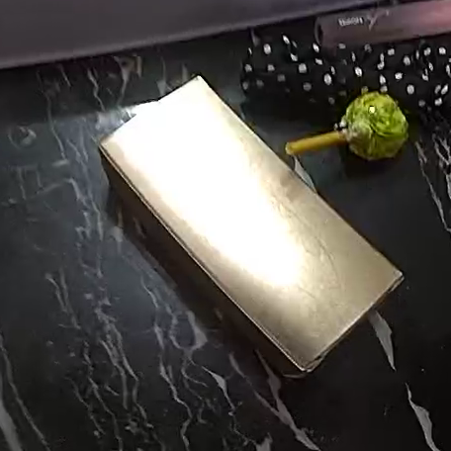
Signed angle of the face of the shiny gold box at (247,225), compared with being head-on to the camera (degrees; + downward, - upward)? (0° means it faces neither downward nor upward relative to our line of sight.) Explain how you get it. Normal (right, down, forward): x=0.06, y=-0.27, z=-0.96
Result: -16
